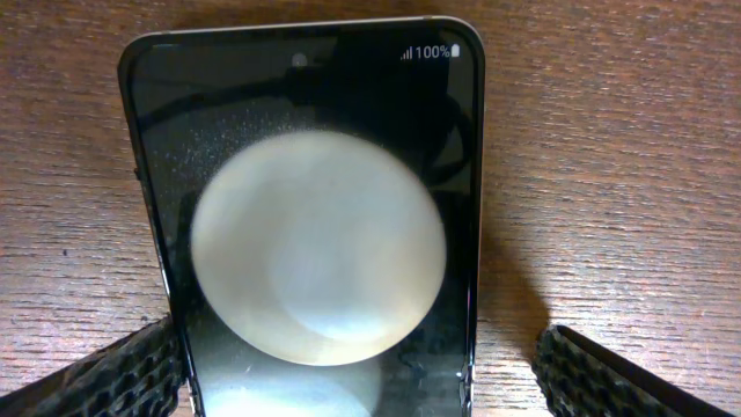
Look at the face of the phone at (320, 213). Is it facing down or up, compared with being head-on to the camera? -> Down.
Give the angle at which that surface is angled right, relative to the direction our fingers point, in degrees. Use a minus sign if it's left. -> 1
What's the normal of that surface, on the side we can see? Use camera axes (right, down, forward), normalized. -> [0.01, 0.26, -0.97]
